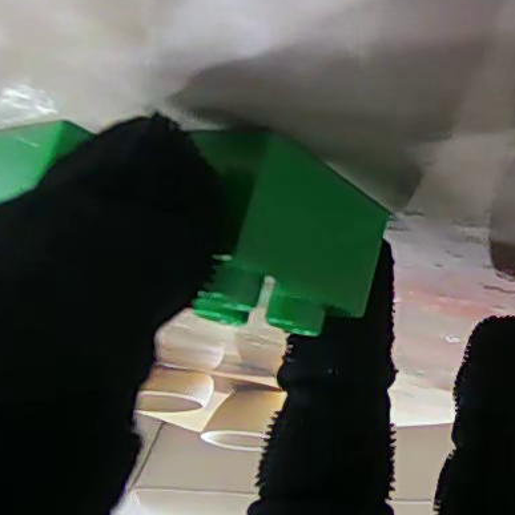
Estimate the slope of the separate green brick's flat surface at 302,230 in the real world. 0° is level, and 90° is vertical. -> 89 deg
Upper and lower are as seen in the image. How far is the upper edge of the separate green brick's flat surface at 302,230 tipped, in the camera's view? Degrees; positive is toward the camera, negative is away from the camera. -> 1
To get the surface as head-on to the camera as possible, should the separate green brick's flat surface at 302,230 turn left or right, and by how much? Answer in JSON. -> {"turn": "left", "degrees": 48}
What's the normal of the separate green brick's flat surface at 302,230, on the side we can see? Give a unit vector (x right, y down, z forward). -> [0.70, 0.03, -0.71]
